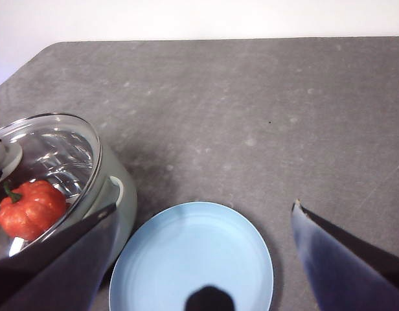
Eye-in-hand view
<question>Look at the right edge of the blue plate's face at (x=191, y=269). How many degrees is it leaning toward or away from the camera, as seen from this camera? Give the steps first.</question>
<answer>Normal (right, down, forward): (-0.22, -0.64, -0.74)
Result: 15° toward</answer>
